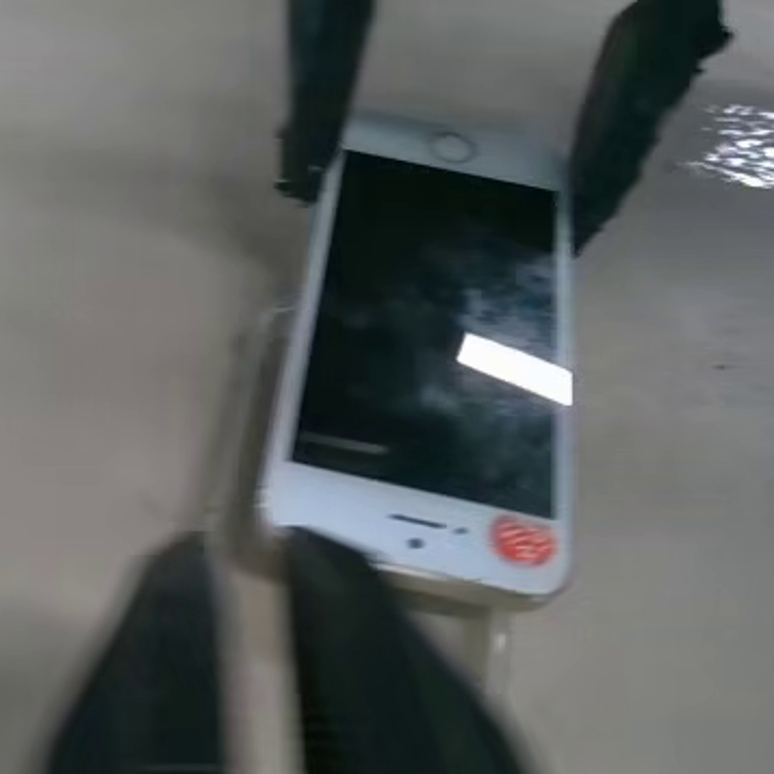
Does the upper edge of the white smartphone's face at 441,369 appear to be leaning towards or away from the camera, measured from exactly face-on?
Away.
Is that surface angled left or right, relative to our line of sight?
Right.
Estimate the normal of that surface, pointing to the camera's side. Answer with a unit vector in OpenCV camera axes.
[0.21, -0.57, -0.80]
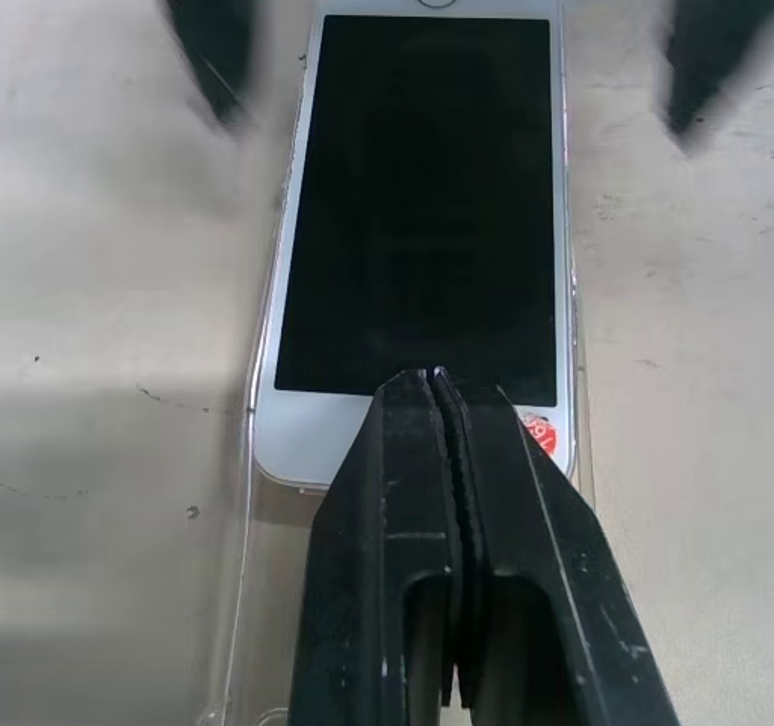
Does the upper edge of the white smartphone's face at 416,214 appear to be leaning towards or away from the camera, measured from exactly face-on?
Away.
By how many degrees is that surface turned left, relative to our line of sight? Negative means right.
0
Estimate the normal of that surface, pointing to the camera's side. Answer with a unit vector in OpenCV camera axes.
[-0.05, -0.32, -0.95]
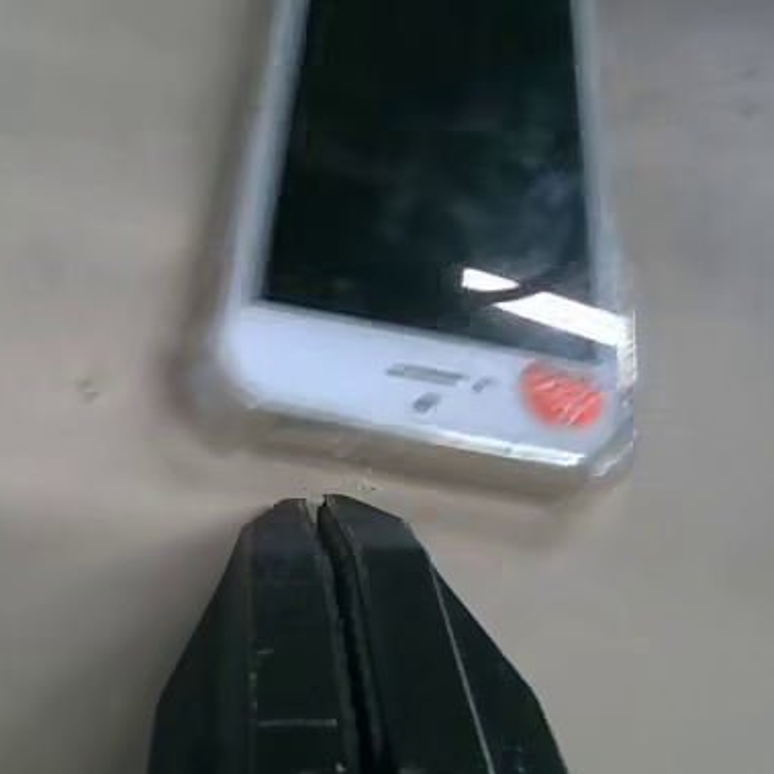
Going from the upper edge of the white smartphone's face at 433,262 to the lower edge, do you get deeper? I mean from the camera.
No.
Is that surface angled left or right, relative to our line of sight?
Right.
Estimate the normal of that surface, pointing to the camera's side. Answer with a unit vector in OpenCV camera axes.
[0.26, -0.52, -0.81]
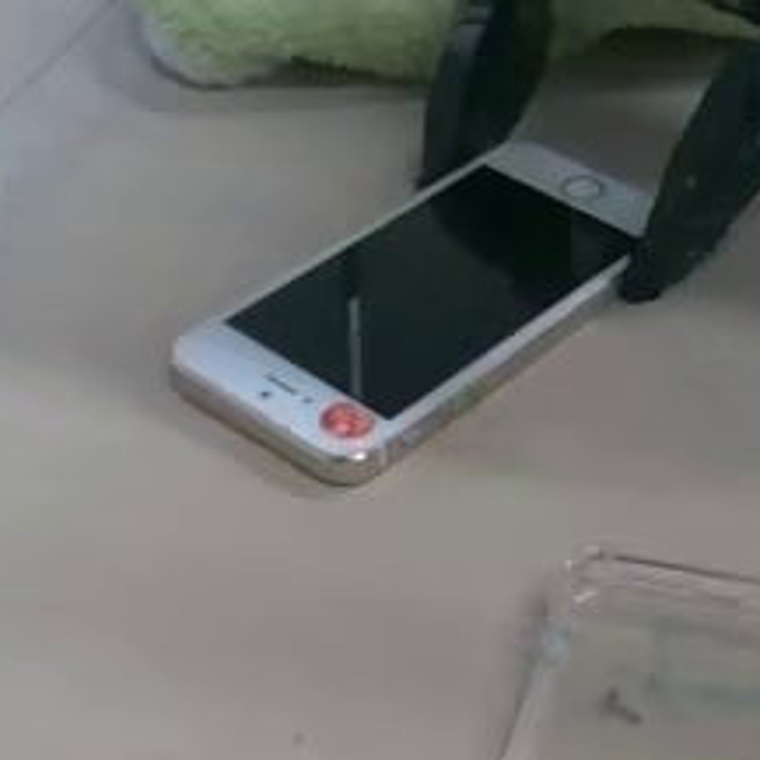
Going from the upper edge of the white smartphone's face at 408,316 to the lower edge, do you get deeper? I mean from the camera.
No.
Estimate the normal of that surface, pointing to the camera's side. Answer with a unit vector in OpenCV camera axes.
[-0.05, -0.78, -0.62]
